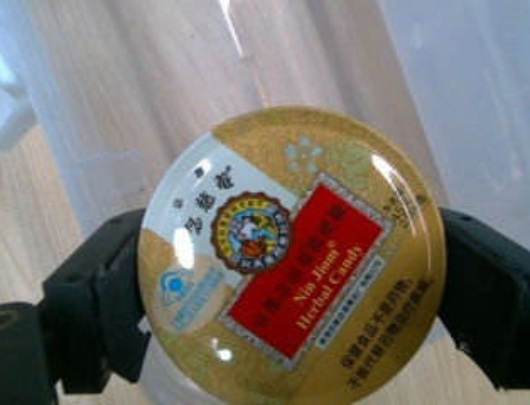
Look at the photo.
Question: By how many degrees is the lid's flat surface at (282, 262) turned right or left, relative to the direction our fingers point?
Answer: Left by 3 deg.

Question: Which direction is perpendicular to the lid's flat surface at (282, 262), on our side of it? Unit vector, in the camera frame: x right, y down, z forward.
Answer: (-0.02, 0.03, -1.00)

